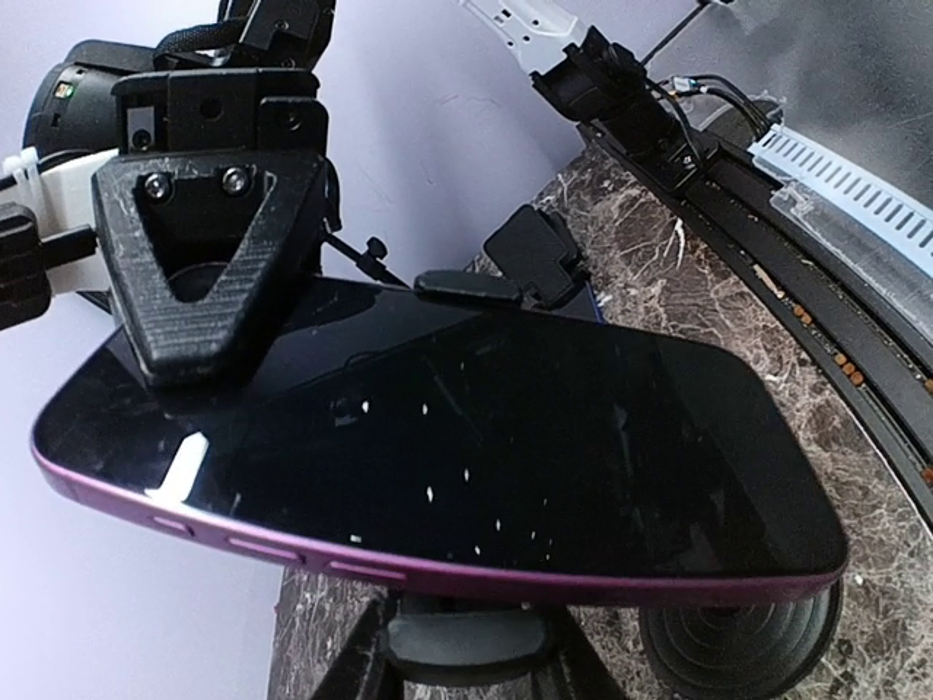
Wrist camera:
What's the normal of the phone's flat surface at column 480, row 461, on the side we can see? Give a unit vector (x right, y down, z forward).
(0.17, -0.80, -0.58)
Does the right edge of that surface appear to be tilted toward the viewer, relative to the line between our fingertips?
no
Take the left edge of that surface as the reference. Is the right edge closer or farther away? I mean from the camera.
farther away
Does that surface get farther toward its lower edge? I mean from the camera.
no
